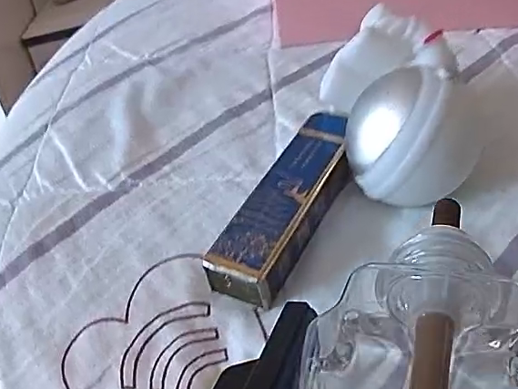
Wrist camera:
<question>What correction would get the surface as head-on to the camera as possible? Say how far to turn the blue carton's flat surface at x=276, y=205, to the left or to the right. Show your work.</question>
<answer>Normal (right, down, forward): (-0.14, -0.72, -0.68)
Result: turn it right by 9 deg</answer>
